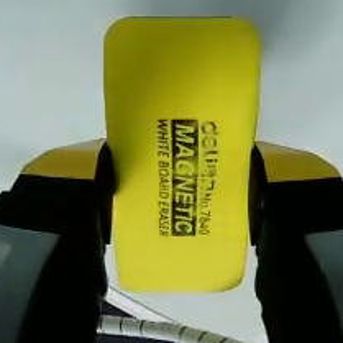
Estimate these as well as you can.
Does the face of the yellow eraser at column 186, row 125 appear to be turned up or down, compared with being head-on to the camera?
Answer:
Down
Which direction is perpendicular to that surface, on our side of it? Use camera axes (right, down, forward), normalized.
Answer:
[-0.02, 0.32, -0.95]
